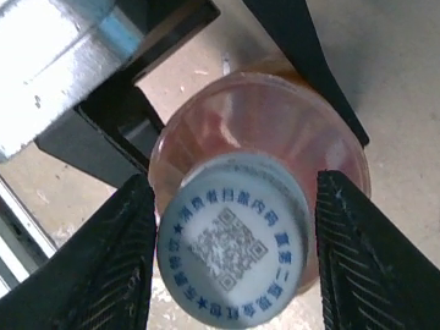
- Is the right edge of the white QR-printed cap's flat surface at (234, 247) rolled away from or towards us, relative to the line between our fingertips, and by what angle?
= 7° towards us
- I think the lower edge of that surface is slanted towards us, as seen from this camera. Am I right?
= Nope
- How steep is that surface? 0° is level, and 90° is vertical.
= 5°
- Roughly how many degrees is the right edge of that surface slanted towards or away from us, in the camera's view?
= 8° towards us
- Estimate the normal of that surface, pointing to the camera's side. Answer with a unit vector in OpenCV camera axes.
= x=-0.15, y=0.18, z=-0.97
